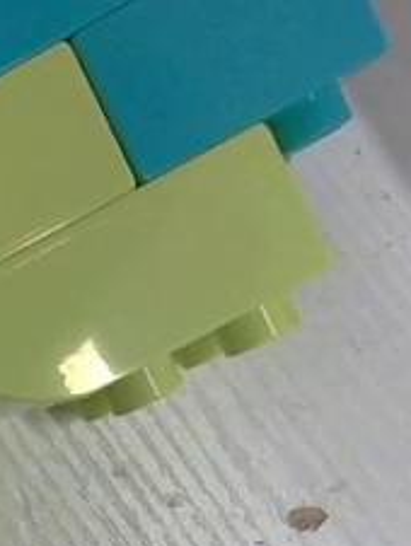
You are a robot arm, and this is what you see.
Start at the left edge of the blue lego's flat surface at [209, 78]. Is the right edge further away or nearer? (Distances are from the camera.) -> Further away.
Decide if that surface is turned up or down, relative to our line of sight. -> Up.
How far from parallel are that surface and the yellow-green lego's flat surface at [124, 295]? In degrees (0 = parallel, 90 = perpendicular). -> 0°.
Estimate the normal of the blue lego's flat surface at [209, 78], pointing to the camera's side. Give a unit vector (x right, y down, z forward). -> (0.31, -0.16, -0.94)
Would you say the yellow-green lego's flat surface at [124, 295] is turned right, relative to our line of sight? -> Yes.
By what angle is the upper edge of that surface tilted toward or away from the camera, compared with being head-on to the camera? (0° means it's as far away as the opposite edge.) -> Away by 8°.
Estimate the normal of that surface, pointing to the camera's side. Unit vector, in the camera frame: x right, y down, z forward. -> (0.32, -0.15, -0.94)
